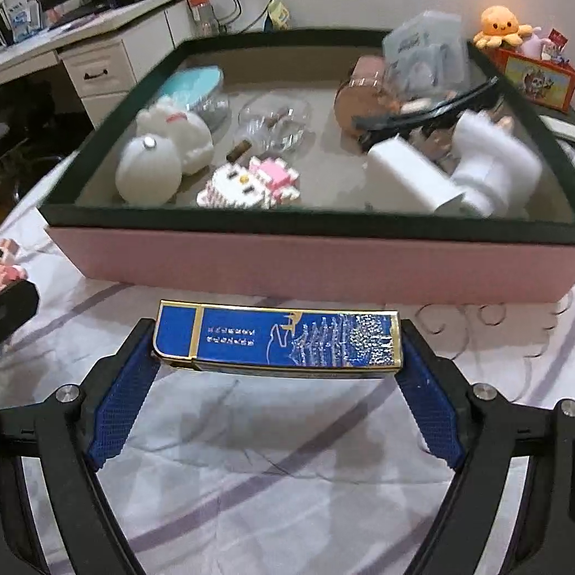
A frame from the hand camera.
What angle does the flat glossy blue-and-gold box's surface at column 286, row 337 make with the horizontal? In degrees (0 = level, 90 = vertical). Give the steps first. Normal (right, down, forward): x=-0.02, y=-0.45, z=-0.89
Up: x=-0.07, y=-0.51, z=-0.86
Result: 5 degrees
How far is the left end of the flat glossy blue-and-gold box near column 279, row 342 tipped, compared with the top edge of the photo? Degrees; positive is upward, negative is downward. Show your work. Ends: left column 154, row 329; right column 404, row 346
Result: 4
